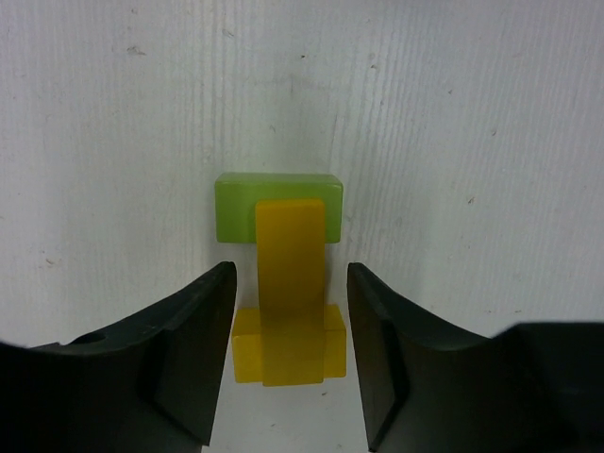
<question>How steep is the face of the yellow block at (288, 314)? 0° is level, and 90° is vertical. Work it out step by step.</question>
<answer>Normal (right, down, forward): [0.10, 0.22, -0.97]
Up: [0.09, 0.20, -0.98]
Result: 1 degree</answer>
